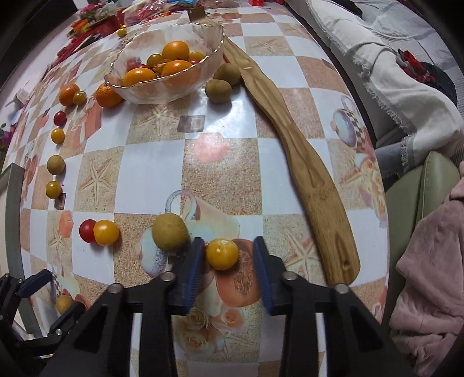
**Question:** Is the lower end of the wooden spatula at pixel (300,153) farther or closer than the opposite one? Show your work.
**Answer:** Ends: lower (346,285); upper (223,38)
Axis, upper to lower (right, down, forward): (0.32, 0.91, -0.26)
Result: closer

